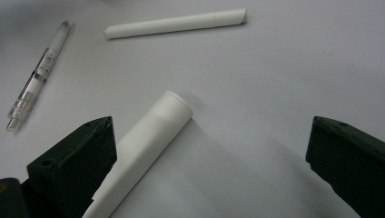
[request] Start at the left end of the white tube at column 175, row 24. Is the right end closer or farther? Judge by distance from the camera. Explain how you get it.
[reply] Ends: right column 245, row 16; left column 104, row 33
Axis, left to right (right, down, forward): x=0.97, y=-0.01, z=-0.24
Result: closer
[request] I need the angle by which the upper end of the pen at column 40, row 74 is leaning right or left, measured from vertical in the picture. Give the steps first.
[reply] Ends: upper column 69, row 22; lower column 8, row 131
Result: right by 29°
